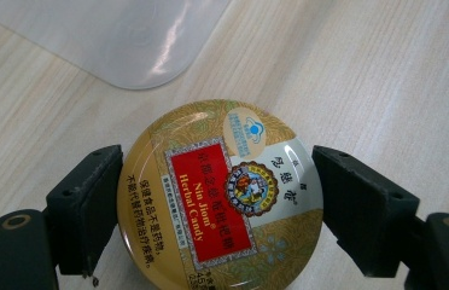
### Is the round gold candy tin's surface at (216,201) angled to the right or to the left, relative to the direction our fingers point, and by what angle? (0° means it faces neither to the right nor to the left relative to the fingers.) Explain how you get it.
Normal (right, down, forward): [0.12, -0.13, -0.98]
Fingers: [-0.11, -0.32, 0.94]
Result: 0°

